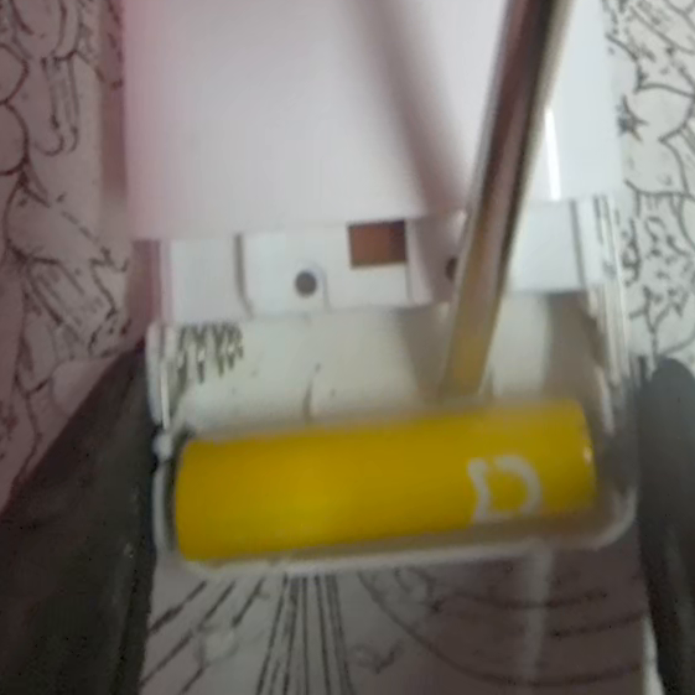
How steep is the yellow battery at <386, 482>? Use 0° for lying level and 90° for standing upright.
1 degree
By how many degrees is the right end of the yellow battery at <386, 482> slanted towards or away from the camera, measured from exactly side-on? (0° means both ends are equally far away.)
Towards the camera by 4 degrees
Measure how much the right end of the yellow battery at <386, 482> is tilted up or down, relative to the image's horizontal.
Up by 7 degrees
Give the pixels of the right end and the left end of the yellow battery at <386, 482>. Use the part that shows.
<594, 457> and <171, 508>
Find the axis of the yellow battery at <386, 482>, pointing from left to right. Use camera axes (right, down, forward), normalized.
[0.99, -0.09, -0.10]
